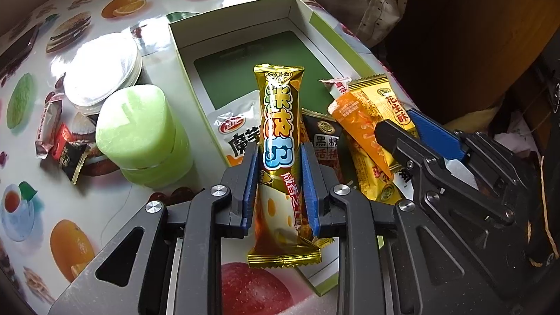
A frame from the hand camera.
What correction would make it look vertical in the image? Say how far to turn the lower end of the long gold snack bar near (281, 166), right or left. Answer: 0°
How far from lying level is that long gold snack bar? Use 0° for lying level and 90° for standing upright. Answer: 3°
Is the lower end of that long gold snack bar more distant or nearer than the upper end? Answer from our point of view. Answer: Nearer
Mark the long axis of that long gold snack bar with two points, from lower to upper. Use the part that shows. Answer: (281, 267) and (280, 63)
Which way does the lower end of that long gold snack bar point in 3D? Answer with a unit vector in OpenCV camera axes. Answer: (0.00, 0.97, -0.25)
